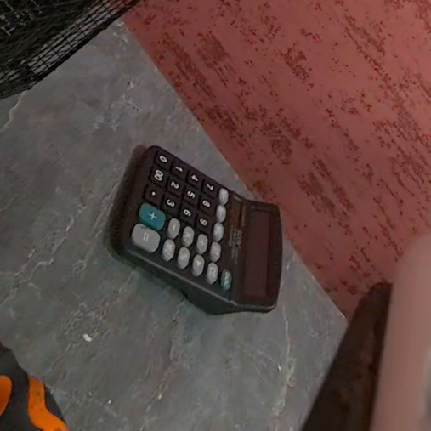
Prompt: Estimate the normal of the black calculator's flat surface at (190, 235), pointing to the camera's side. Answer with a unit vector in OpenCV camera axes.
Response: [0.59, -0.56, -0.59]

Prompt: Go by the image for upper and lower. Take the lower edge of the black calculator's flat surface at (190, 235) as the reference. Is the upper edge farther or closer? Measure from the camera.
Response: Farther.

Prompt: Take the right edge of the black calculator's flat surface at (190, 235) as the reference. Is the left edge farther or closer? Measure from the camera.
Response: Closer.

